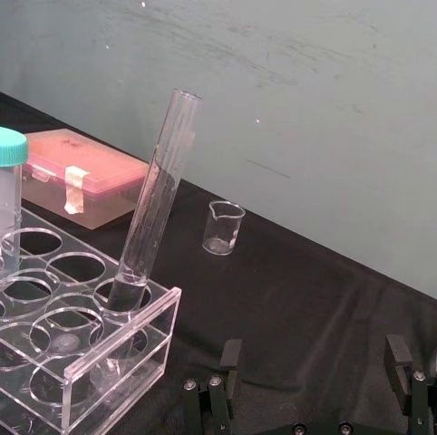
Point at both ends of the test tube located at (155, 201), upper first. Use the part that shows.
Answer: (190, 93) and (120, 311)
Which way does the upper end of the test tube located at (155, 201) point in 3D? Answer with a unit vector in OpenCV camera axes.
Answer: x=0.32, y=-0.92, z=-0.22
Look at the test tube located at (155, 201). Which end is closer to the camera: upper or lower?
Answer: upper
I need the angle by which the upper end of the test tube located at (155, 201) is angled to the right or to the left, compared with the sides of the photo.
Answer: right by 18 degrees
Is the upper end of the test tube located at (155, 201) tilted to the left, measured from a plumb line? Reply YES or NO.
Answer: NO
